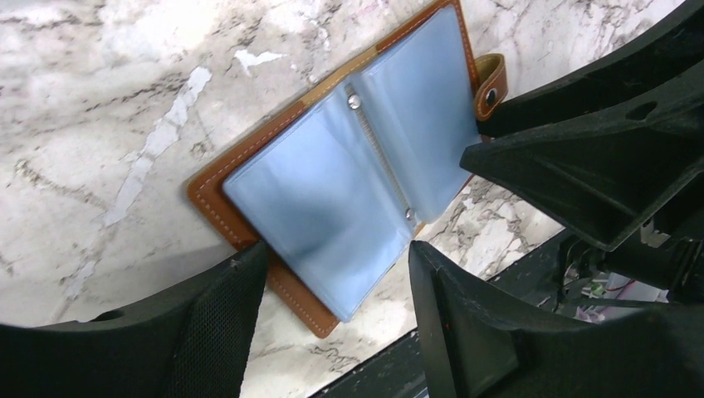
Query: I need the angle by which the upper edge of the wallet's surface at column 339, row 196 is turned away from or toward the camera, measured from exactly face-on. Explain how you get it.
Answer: Normal (right, down, forward): (0.56, 0.23, -0.79)
Result: 15 degrees toward
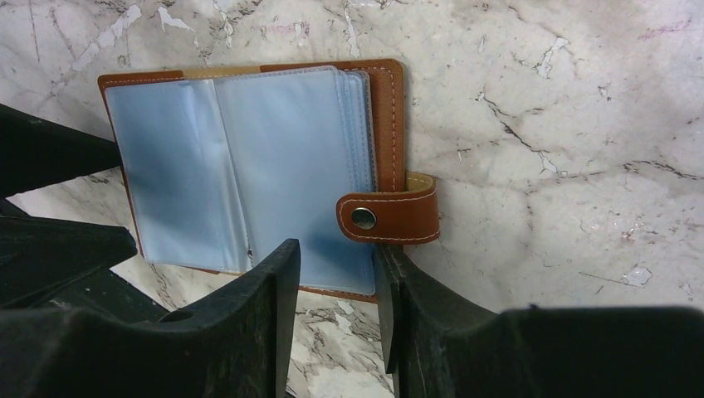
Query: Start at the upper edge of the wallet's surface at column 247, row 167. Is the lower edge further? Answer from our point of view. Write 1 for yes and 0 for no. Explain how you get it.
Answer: Normal (right, down, forward): (-0.37, 0.33, -0.87)
Result: 1
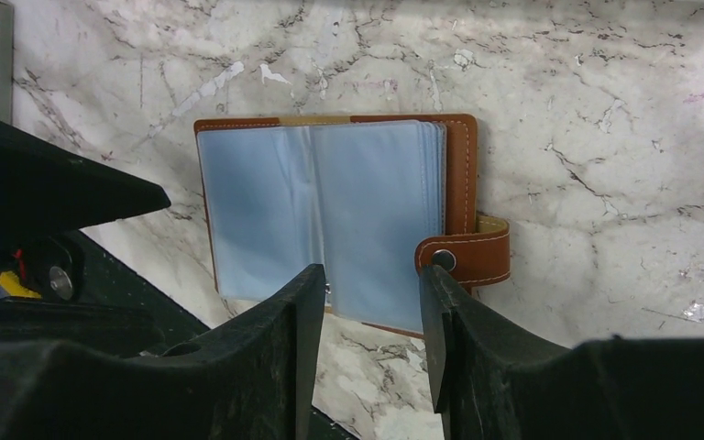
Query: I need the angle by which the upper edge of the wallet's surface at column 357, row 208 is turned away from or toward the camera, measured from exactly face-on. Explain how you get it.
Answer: Normal (right, down, forward): (-0.52, 0.24, -0.82)
Result: 15 degrees toward
